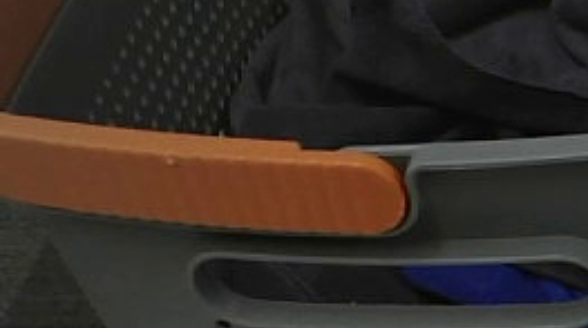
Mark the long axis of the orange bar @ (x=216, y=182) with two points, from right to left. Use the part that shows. (x=405, y=198) and (x=1, y=164)
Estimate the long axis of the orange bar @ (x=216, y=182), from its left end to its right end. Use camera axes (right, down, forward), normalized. [0.92, 0.04, -0.40]
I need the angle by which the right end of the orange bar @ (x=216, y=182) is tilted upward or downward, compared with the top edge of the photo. 5 degrees down
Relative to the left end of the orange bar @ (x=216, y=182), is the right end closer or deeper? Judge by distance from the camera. Closer
